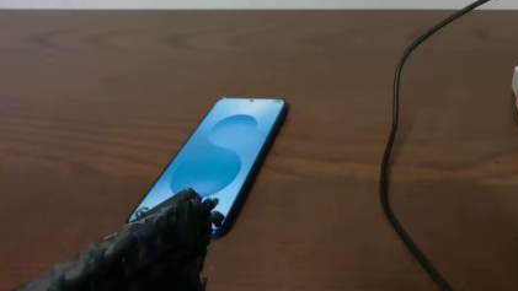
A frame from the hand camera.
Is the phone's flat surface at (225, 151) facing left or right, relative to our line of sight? Left.
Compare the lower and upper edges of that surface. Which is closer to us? The lower edge.
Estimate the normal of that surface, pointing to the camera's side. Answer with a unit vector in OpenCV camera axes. [-0.21, -0.73, -0.65]
